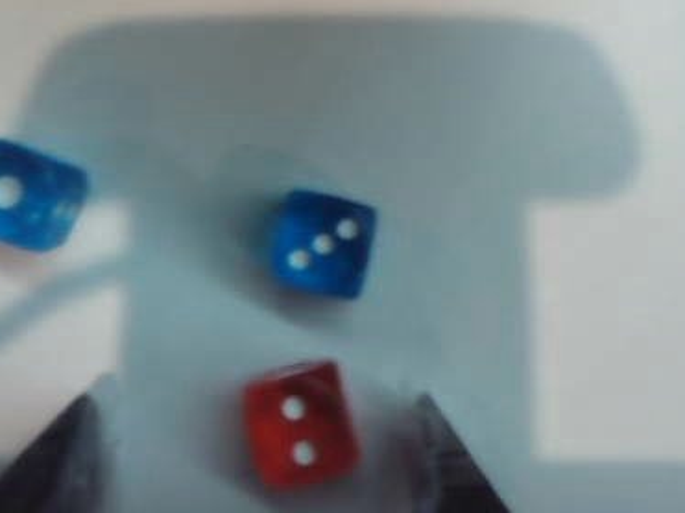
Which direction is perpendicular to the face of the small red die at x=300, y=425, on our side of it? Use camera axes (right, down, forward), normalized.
x=-0.03, y=0.00, z=-1.00
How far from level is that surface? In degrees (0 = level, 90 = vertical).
2 degrees.
